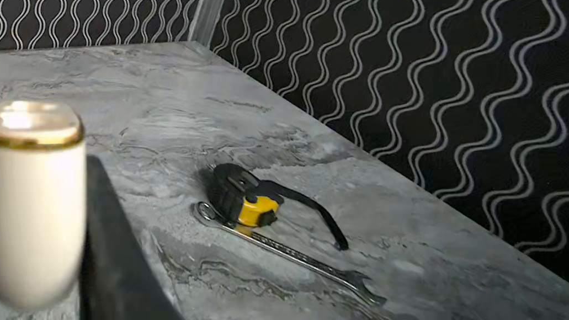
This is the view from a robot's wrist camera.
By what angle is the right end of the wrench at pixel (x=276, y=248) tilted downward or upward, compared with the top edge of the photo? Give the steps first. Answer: Ends: right (x=386, y=296); left (x=192, y=210)
Result: 24 deg down.
